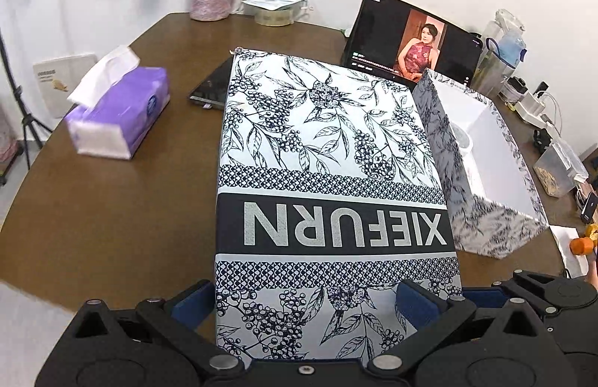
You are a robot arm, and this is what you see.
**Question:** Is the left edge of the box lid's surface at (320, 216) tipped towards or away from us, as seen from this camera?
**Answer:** towards

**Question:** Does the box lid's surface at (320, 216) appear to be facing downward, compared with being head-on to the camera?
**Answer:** no

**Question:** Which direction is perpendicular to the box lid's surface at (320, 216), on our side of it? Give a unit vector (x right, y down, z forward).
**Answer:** [0.27, -0.41, -0.87]

